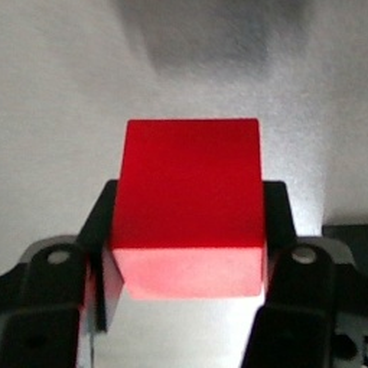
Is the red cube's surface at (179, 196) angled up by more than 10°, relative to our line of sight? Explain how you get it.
Normal (right, down, forward): (-0.05, -0.41, -0.91)
Result: yes

